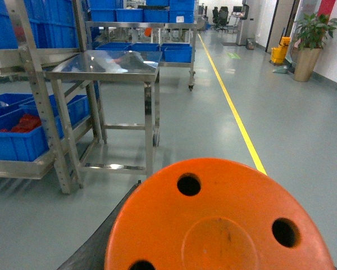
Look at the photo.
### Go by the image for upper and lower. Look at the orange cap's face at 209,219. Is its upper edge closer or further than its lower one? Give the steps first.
Normal (right, down, forward): (-0.02, -0.64, -0.77)
Result: Further.

